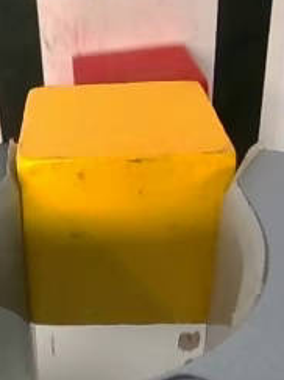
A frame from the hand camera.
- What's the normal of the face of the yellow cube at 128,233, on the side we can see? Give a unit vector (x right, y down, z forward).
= [0.07, 0.39, -0.92]
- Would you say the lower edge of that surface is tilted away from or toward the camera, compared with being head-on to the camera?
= Away from the camera.
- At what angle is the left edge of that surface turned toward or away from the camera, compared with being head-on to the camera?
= Toward the camera by 3 degrees.
